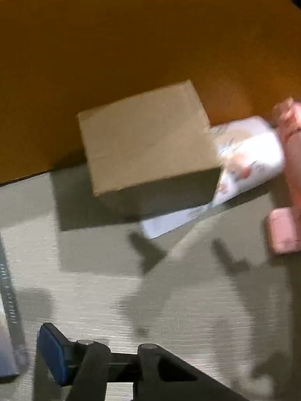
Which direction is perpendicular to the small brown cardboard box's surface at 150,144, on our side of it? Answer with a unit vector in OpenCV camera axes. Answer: x=-0.18, y=-0.30, z=-0.94
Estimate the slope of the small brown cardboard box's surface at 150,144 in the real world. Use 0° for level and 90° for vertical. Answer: 18°
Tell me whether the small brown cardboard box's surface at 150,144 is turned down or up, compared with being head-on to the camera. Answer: up
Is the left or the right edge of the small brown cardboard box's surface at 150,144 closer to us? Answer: the right edge
